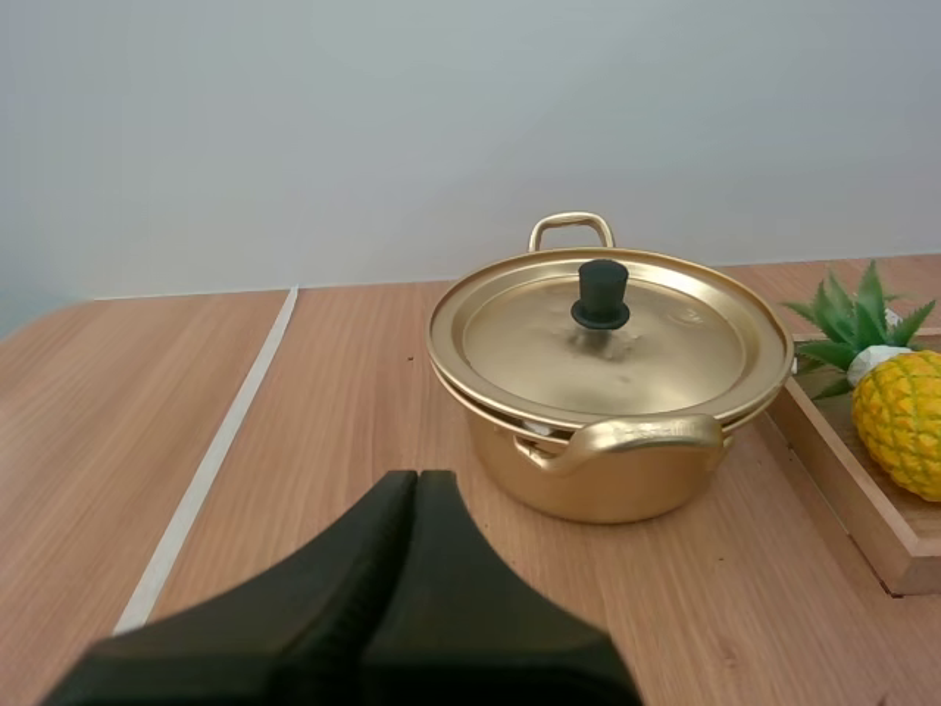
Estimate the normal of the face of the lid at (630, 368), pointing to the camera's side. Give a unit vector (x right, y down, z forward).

(-0.05, -0.84, -0.55)

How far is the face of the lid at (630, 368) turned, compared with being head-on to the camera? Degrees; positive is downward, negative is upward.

-56

